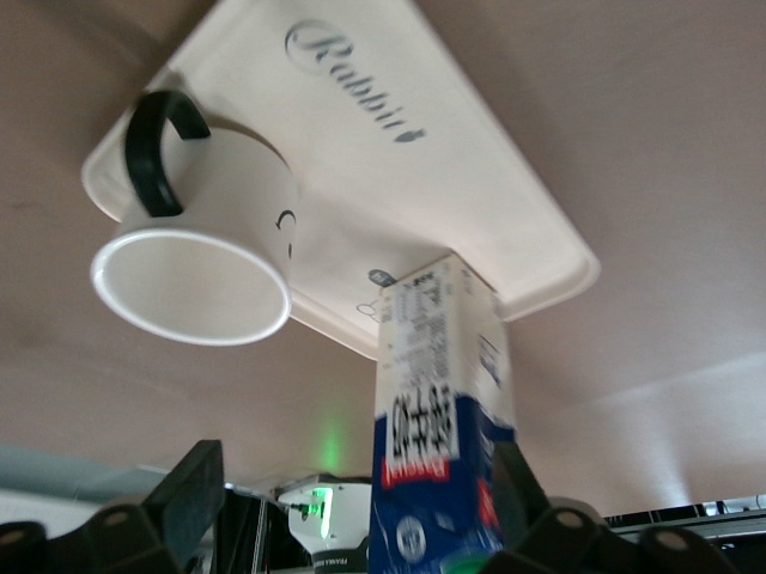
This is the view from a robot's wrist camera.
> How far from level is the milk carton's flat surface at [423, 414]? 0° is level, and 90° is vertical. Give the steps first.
Normal (right, down, forward): x=-0.63, y=-0.49, z=-0.61
Up: x=0.02, y=0.79, z=-0.61
Result: 88 degrees
